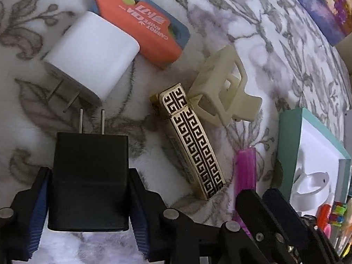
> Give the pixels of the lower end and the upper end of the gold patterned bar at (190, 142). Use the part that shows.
(211, 198) and (165, 88)
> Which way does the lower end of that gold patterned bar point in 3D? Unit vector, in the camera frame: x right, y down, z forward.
[0.42, 0.89, 0.17]
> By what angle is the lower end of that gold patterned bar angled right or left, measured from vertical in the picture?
Right by 23°
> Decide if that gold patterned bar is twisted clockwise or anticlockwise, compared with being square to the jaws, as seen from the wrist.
Anticlockwise
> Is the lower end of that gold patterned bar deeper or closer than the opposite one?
Deeper
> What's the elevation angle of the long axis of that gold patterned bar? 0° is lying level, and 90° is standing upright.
1°
